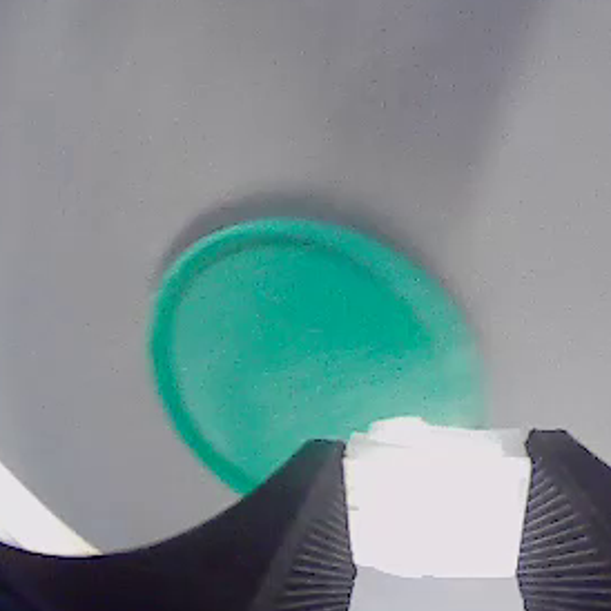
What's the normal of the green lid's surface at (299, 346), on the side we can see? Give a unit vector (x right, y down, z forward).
[-0.28, 0.21, -0.94]
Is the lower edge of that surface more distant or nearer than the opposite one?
More distant.
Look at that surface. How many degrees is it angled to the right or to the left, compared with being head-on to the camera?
18° left.
